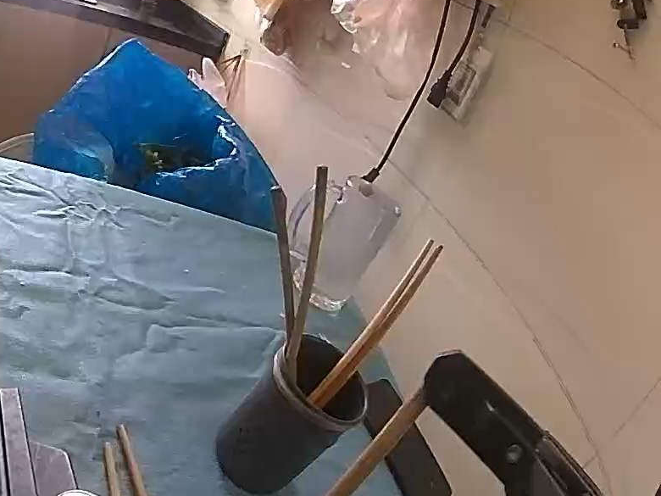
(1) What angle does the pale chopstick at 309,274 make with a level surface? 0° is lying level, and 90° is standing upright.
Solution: 67 deg.
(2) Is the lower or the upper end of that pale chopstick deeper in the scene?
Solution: Lower.
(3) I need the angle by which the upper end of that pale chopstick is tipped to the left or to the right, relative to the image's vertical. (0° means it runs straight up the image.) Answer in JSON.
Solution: {"direction": "right", "degrees": 11}
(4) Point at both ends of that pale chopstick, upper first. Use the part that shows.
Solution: 324,165 and 284,381
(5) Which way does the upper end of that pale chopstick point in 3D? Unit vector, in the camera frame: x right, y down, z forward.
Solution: x=0.18, y=-0.91, z=-0.37
